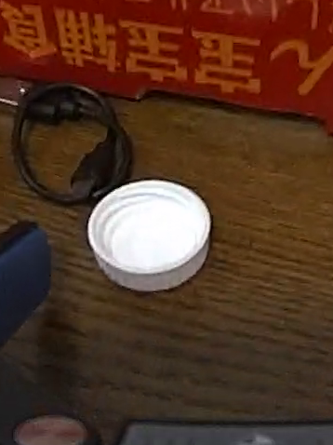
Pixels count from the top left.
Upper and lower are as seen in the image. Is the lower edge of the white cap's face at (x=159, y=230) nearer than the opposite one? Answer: yes
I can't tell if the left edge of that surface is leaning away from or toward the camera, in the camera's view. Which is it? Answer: away
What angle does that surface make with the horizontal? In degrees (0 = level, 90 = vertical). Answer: 6°
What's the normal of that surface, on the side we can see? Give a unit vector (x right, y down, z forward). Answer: (-0.14, -0.58, -0.80)
